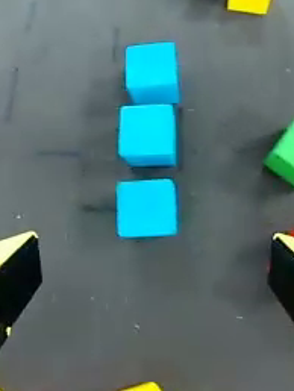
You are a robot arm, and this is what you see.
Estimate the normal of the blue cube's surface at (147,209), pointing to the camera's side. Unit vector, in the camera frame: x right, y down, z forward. [-0.13, -0.13, -0.98]
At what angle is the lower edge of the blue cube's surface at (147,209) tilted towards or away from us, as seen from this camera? Towards us by 5 deg
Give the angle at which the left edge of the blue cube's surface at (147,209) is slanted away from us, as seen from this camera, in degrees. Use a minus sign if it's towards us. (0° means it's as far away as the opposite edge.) 8
